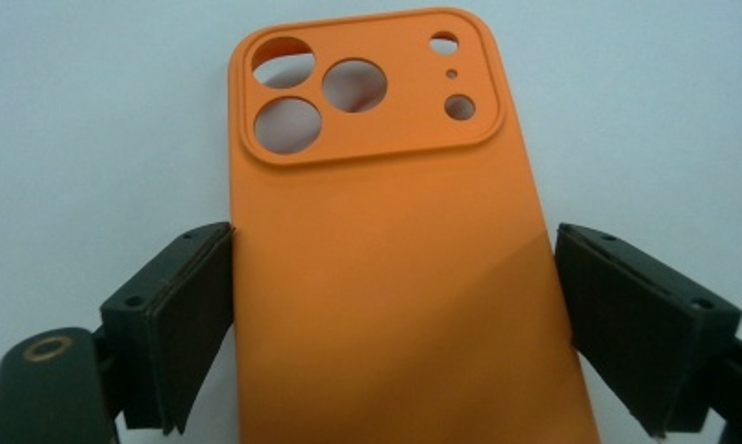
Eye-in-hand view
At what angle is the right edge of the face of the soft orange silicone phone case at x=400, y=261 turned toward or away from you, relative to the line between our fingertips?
1 deg toward.
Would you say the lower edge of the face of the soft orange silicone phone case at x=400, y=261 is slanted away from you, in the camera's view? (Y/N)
N
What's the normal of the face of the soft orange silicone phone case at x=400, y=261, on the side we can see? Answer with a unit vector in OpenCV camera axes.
[0.04, -0.25, -0.97]
